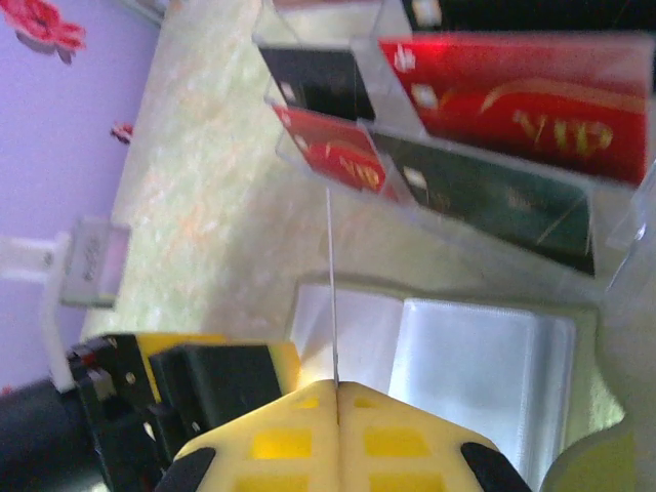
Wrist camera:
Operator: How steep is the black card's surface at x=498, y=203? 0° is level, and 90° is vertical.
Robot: 71 degrees
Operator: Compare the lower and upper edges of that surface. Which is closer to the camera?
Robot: The upper edge
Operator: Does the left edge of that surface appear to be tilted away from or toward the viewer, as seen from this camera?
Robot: Away
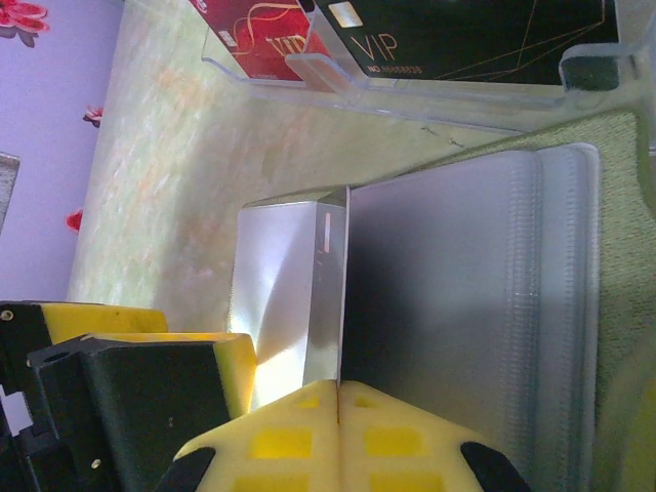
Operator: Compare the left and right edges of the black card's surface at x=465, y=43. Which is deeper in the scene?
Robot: The left edge
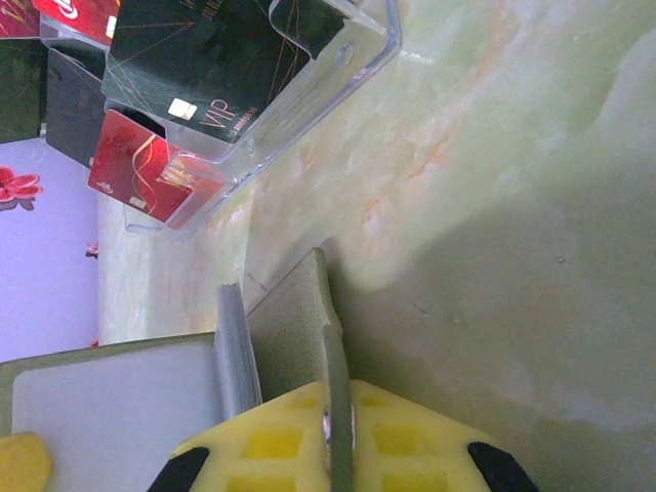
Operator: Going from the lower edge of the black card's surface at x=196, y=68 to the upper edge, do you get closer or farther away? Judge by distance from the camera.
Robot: Closer
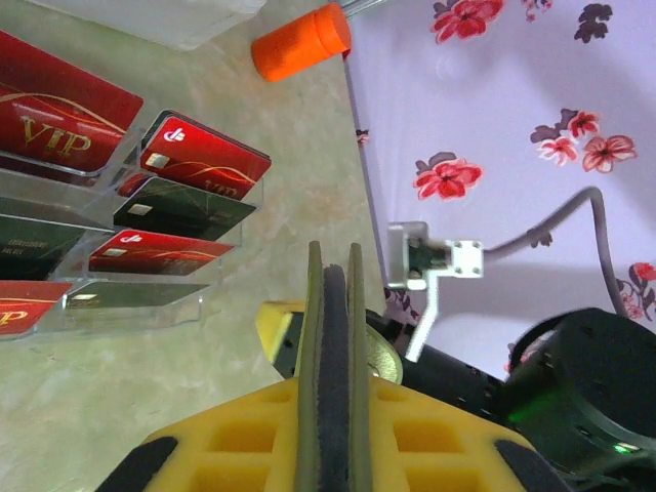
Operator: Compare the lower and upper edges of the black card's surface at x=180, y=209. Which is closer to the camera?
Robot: The upper edge
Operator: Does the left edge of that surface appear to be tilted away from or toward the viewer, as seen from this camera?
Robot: Toward
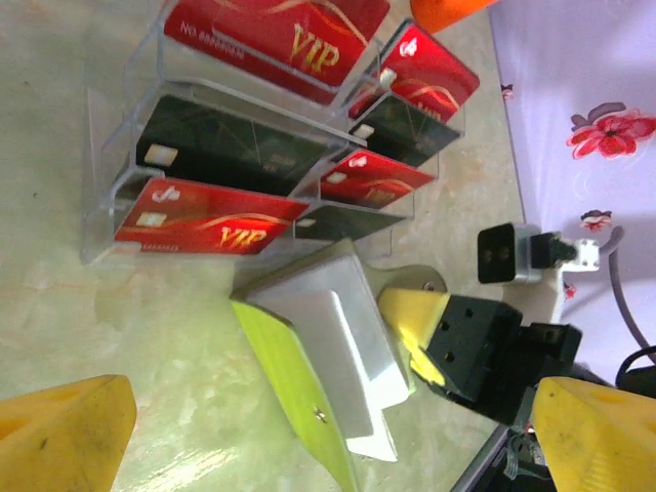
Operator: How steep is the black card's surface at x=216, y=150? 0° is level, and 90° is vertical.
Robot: 67 degrees
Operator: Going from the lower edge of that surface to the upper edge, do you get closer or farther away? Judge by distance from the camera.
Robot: Closer
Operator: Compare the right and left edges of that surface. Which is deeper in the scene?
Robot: The right edge
